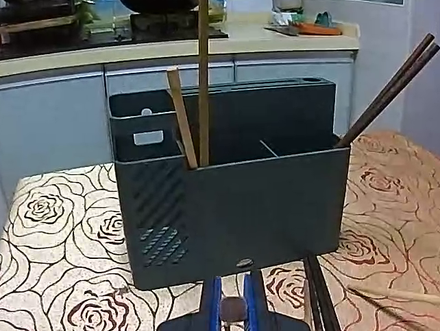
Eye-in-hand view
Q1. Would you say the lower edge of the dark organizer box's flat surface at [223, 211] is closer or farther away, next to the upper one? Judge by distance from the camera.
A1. Farther away.

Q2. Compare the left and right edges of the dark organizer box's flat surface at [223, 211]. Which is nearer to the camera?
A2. The left edge.

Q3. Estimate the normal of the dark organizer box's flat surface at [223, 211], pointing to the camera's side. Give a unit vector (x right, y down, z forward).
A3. x=0.27, y=0.39, z=-0.88

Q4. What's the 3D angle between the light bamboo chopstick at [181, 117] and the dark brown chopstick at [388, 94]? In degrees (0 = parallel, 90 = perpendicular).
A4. 44 degrees.

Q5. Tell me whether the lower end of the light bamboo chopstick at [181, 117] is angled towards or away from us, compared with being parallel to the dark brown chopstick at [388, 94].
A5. Away from us.

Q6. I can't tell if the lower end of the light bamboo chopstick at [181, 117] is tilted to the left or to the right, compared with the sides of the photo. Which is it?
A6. To the right.

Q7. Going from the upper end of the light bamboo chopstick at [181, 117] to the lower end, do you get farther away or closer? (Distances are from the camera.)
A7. Farther away.

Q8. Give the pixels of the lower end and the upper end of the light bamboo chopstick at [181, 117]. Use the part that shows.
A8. [193, 168] and [170, 67]

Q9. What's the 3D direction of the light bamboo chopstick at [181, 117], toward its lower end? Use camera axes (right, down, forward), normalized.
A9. x=0.11, y=0.70, z=0.71

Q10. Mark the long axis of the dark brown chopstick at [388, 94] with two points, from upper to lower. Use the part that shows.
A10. [437, 41] and [338, 147]

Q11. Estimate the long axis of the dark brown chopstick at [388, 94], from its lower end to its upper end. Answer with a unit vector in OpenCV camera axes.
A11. x=0.59, y=-0.69, z=-0.43

